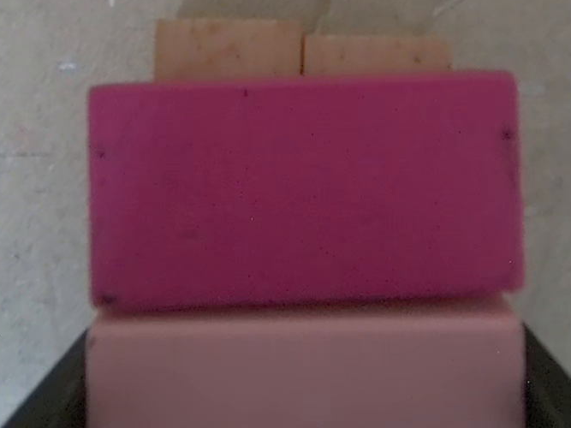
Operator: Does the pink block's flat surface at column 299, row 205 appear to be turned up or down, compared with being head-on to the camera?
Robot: Down.
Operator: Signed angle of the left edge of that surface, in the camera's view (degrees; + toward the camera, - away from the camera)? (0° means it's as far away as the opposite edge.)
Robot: 1
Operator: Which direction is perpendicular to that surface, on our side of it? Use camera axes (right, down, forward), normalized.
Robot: x=0.00, y=0.23, z=-0.97
